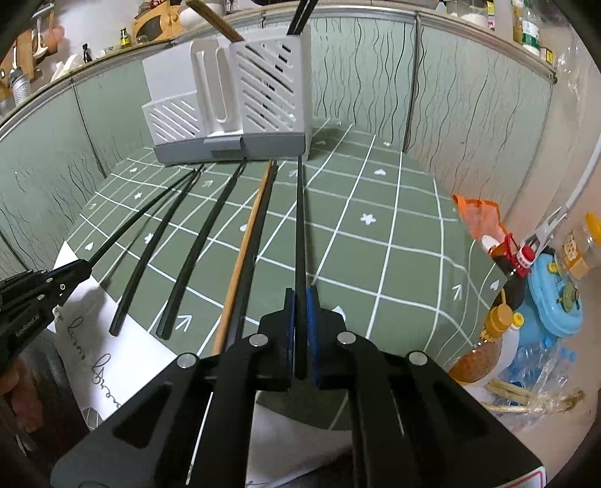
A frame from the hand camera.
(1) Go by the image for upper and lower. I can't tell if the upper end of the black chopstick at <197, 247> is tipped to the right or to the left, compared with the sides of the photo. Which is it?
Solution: To the right
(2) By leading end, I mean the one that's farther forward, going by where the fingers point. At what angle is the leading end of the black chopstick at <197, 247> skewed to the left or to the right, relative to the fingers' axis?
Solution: 8 degrees to the right
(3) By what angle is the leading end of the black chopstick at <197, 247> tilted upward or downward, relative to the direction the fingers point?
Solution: 34 degrees upward
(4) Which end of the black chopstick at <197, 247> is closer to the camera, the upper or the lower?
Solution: The lower end
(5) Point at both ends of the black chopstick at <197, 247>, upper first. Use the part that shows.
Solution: <245, 160> and <160, 338>
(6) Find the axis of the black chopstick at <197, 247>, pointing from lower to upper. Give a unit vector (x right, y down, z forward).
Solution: (0.11, -0.76, 0.64)
